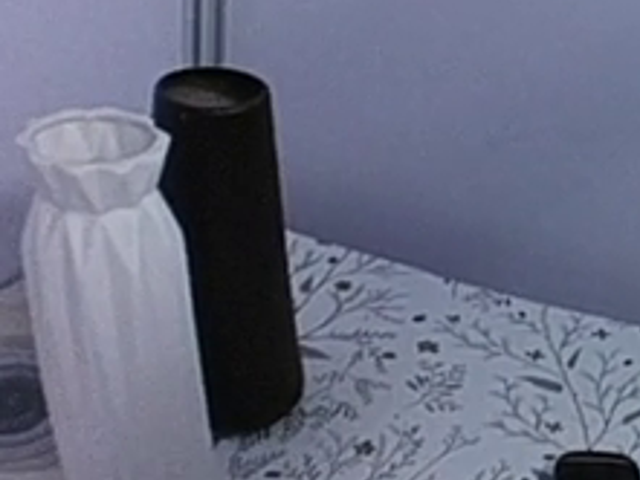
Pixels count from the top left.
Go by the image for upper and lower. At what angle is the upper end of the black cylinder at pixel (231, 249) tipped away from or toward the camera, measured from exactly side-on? 27 degrees toward the camera
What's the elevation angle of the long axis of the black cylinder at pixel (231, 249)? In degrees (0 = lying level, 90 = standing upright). 86 degrees
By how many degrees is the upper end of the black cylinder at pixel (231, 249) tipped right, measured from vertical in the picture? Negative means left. -8
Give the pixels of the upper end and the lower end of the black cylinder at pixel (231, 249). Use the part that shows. (213, 67) and (264, 430)
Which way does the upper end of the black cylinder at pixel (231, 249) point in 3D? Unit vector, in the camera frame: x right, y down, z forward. (-0.07, -0.90, -0.43)
